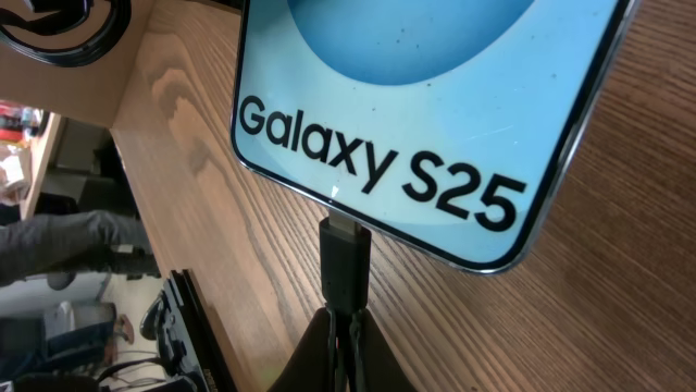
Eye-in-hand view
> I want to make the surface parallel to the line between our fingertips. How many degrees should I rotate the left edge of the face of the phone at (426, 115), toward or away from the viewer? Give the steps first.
Normal (right, down, forward): (-0.56, 0.15, -0.82)
Line between the fingertips: (1.00, 0.01, 0.00)
Result: Turn it 34° toward the viewer
